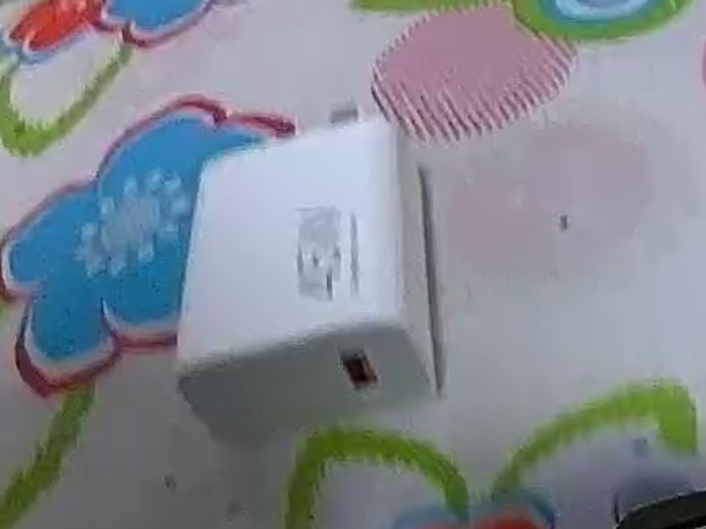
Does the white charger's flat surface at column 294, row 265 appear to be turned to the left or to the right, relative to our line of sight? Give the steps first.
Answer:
Normal (right, down, forward): x=-0.33, y=-0.63, z=-0.70
Result: left
